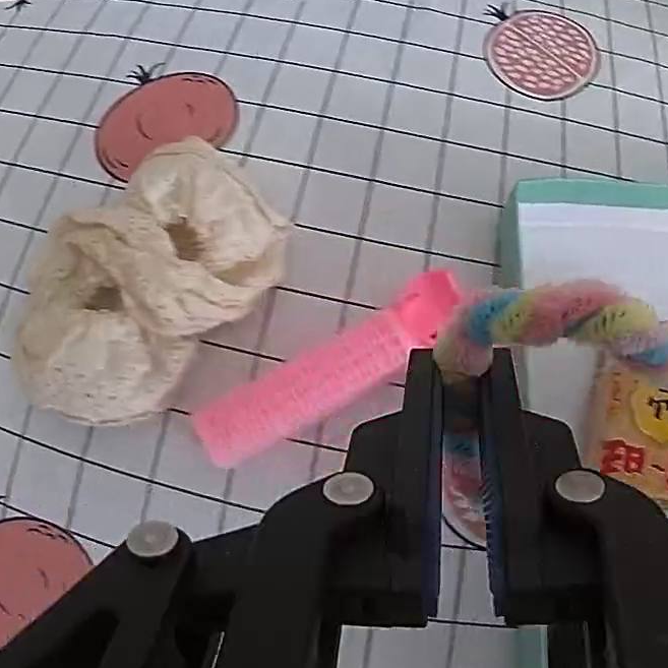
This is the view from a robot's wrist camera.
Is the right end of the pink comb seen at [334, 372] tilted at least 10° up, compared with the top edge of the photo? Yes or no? yes
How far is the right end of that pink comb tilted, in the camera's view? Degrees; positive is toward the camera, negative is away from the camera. -5
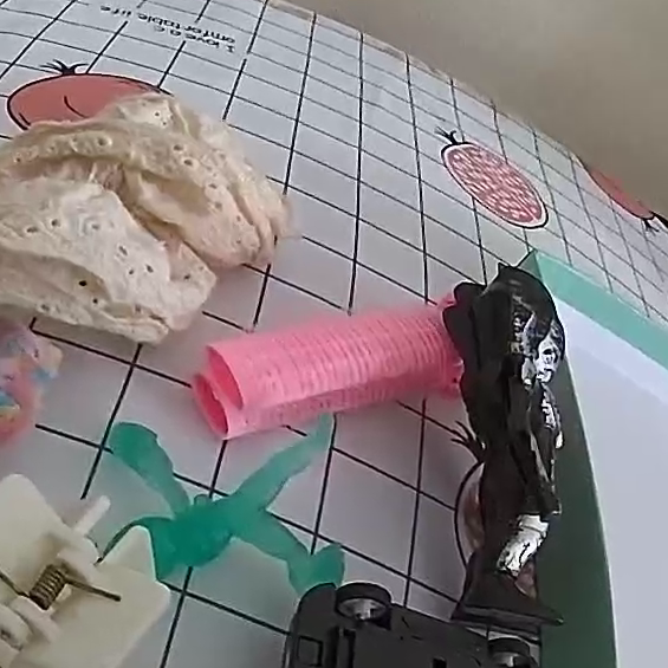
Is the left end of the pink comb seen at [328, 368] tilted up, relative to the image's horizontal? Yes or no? no
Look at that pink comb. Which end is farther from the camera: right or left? the right end
